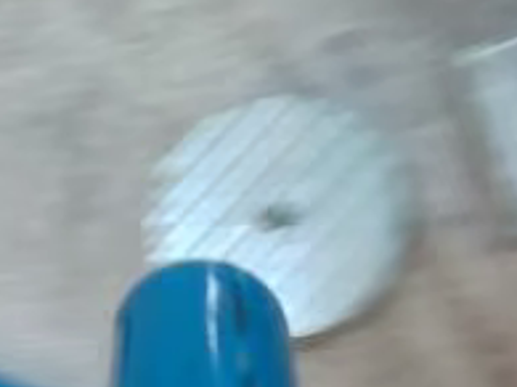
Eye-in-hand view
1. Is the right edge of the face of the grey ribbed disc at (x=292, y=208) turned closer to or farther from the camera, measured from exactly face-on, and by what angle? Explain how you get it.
Normal (right, down, forward): [-0.04, -0.18, -0.98]
Result: closer to the camera by 1 deg
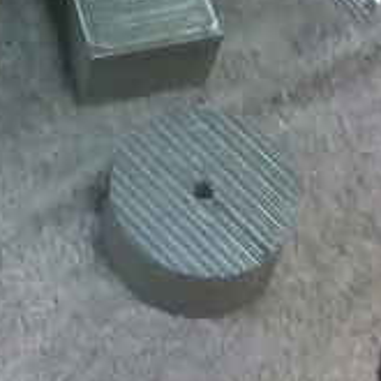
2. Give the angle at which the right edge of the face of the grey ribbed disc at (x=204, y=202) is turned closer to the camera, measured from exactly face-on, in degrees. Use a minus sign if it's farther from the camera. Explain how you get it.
Normal (right, down, forward): [0.12, -0.42, -0.90]
Result: -8
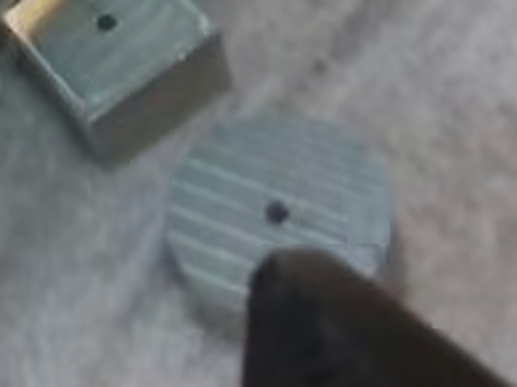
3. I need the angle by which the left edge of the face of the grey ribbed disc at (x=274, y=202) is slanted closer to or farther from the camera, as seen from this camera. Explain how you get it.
Normal (right, down, forward): [-0.15, -0.39, -0.91]
Result: farther from the camera by 9 deg
